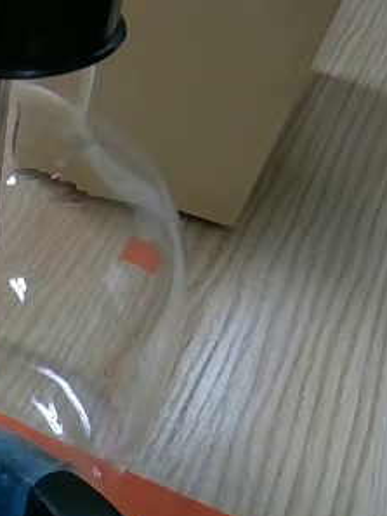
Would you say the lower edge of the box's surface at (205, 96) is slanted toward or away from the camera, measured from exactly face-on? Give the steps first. Normal (right, down, forward): (-0.23, 0.50, -0.84)
Result: Away
